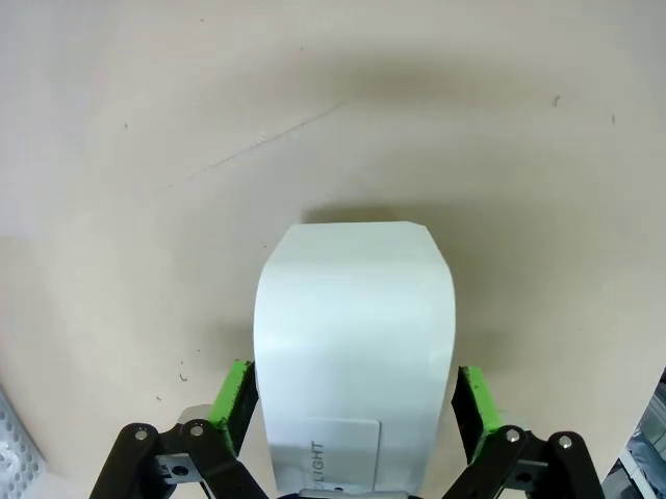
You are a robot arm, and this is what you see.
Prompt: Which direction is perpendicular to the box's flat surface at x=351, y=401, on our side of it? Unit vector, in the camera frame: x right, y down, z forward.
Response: [-0.04, 0.22, -0.97]

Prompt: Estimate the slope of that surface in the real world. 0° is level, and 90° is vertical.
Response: 7 deg

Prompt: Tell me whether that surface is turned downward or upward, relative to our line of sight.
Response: down

